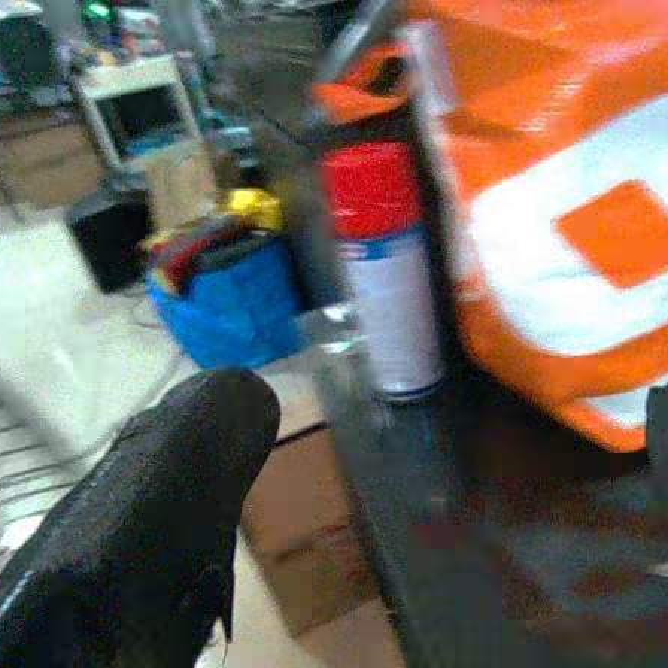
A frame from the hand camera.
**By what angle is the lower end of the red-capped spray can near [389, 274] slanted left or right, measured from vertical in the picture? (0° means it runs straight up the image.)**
right by 10 degrees

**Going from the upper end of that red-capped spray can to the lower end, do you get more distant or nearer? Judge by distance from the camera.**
more distant

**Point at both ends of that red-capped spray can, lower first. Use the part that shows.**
[412, 399] and [365, 143]

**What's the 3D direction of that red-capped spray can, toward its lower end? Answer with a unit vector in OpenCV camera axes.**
(0.21, 0.82, 0.54)

